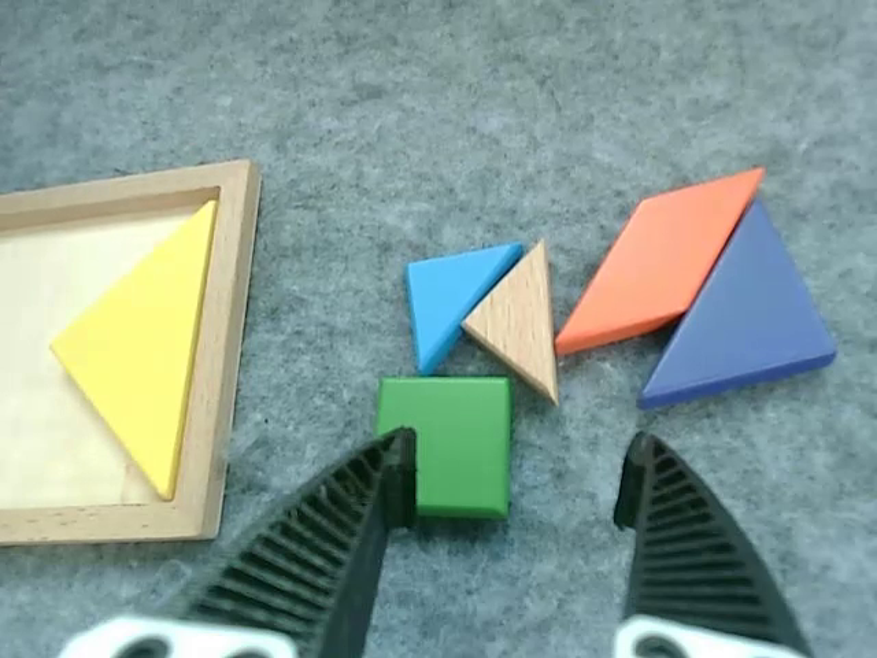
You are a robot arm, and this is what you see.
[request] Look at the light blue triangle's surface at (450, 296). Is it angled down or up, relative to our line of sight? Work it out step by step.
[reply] Normal (right, down, forward): (-0.19, -0.39, -0.90)
Result: Up
